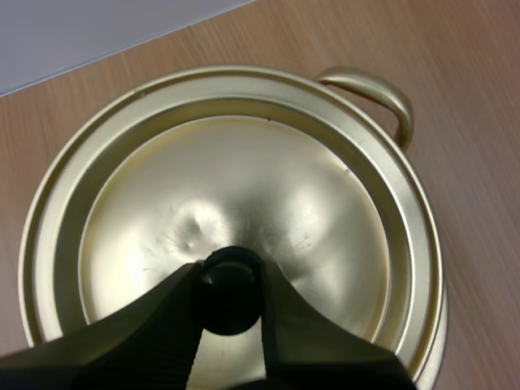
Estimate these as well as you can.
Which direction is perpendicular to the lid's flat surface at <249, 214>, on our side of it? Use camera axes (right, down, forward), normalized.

[-0.05, -0.05, -1.00]

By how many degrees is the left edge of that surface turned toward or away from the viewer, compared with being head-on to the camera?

away from the viewer by 5 degrees

